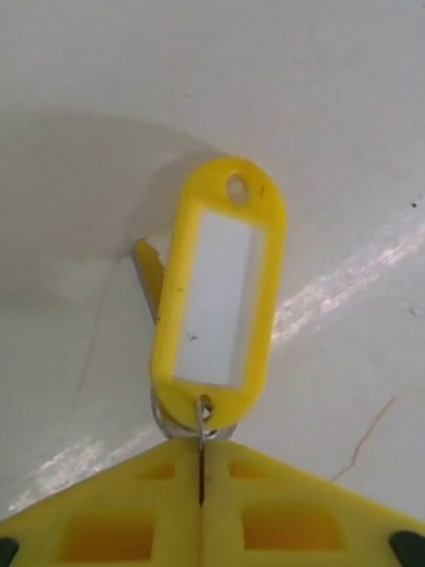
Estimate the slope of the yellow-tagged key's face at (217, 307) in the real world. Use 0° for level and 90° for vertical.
14 deg.
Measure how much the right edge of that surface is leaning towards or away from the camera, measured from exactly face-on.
Away by 18 deg.
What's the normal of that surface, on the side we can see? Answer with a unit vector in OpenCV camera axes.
x=0.30, y=0.02, z=-0.95
